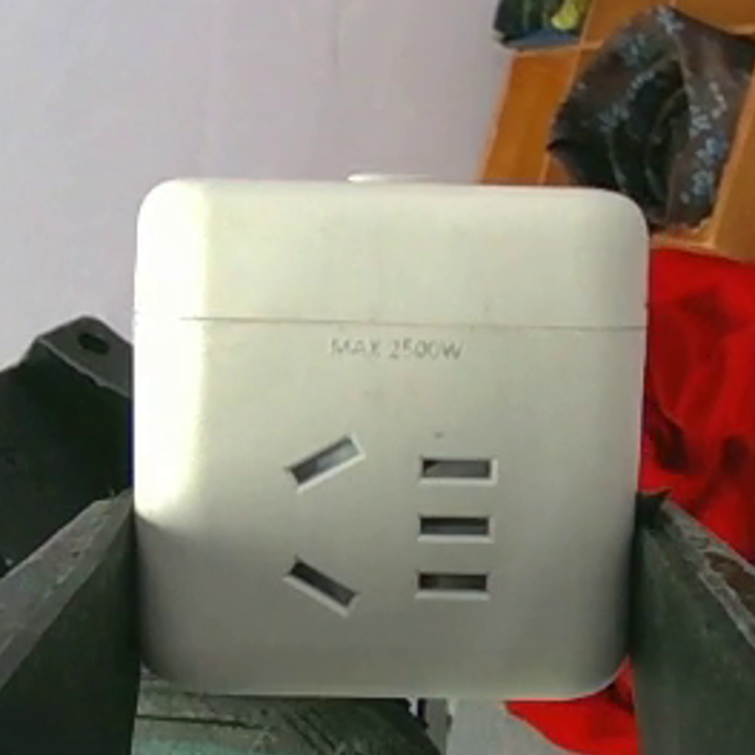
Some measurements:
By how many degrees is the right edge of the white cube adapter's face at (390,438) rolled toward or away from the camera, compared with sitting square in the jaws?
Away by 2°.
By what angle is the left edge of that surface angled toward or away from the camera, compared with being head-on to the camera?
Toward by 1°.
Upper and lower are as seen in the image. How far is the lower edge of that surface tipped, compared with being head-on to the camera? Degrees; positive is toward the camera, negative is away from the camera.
-8
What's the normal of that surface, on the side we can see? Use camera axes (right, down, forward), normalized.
[0.01, 0.08, -1.00]
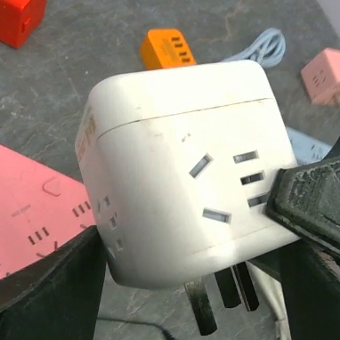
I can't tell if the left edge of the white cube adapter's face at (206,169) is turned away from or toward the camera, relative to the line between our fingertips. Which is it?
Toward.
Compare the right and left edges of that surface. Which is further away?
Right.
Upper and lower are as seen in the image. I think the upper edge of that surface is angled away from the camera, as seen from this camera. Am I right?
Yep.
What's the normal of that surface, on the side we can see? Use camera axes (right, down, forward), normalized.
[0.24, -0.22, -0.94]
